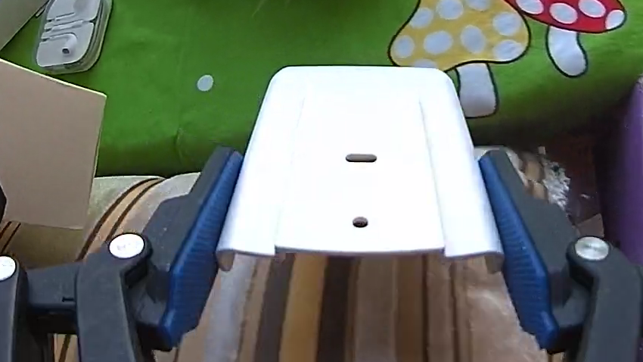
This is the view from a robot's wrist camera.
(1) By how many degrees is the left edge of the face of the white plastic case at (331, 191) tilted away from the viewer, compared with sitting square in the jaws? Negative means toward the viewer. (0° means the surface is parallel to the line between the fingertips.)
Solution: -1
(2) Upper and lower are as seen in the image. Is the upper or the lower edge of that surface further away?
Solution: Upper
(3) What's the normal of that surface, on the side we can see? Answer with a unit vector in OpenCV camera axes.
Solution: (-0.02, -0.75, -0.66)
